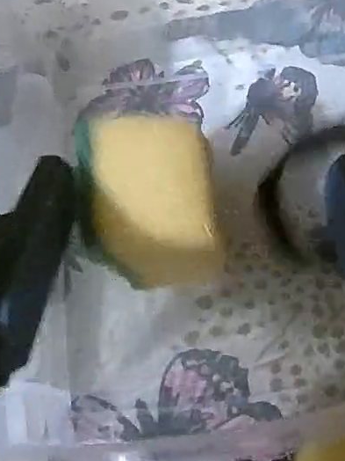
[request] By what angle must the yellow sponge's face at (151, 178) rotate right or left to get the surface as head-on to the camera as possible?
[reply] Turn it right by 3 degrees.
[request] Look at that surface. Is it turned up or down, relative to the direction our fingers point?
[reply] Up.
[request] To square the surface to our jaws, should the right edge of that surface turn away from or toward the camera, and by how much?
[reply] Turn it toward the camera by 1 degree.
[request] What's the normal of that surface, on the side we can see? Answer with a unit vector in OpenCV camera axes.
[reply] x=-0.02, y=-0.04, z=-1.00
